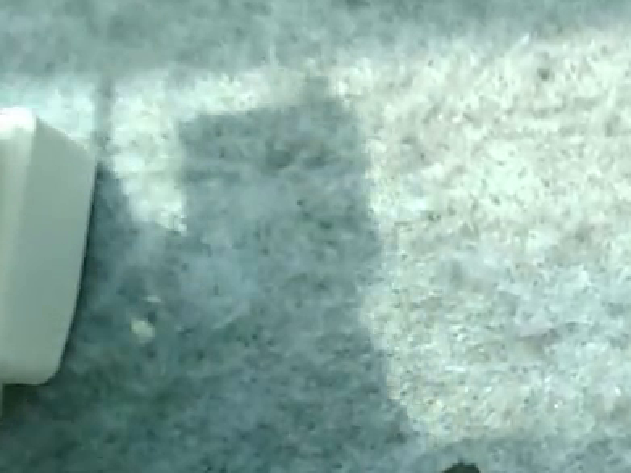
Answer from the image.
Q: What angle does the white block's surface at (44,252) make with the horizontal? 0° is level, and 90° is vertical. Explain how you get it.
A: Normal (right, down, forward): (0.84, -0.02, -0.54)
Up: (-0.31, -0.29, -0.91)
Result: 76 degrees
